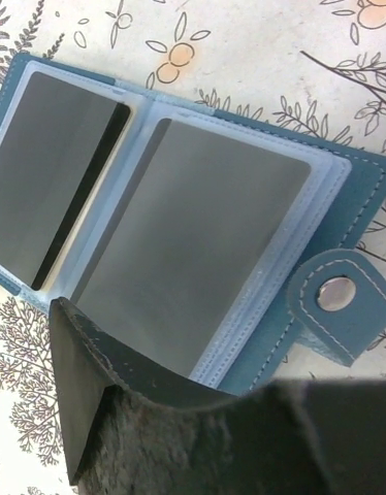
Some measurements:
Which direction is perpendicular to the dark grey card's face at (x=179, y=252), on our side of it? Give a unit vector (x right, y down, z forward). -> (-0.22, -0.07, -0.97)
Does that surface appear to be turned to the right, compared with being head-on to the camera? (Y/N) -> N
